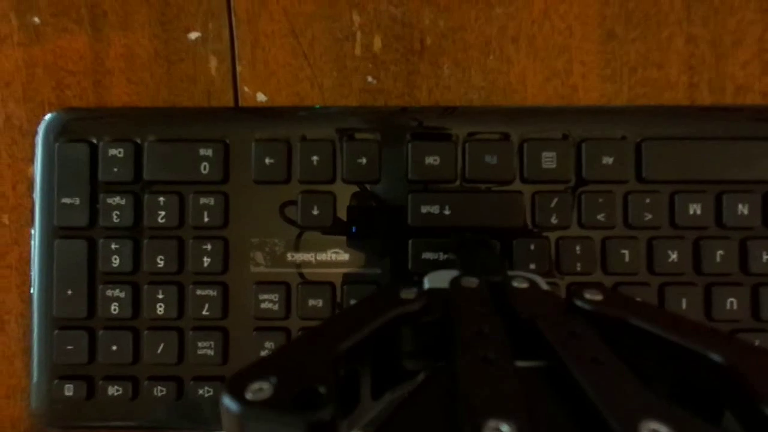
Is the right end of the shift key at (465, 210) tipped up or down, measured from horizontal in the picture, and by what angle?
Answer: up by 2°
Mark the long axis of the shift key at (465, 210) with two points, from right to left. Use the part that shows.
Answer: (525, 207) and (408, 212)
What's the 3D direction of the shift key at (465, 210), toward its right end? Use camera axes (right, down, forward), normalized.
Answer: [1.00, -0.04, -0.02]
